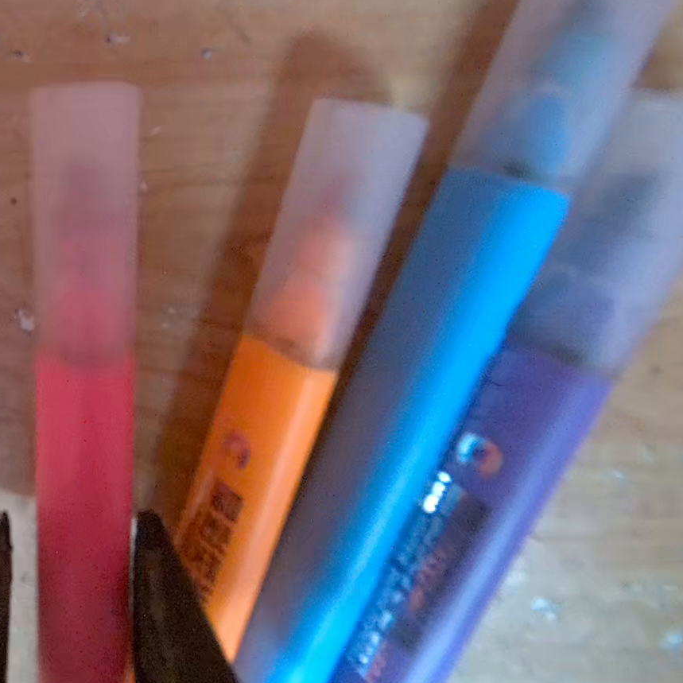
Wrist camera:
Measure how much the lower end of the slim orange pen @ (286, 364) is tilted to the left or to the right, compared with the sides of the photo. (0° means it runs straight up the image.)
18° left
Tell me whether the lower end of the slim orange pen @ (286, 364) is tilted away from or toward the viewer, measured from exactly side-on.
away
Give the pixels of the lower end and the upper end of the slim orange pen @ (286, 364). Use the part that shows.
(199, 639) and (369, 103)
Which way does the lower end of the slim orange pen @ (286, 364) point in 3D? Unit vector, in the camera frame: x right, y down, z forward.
(-0.33, 0.93, 0.18)
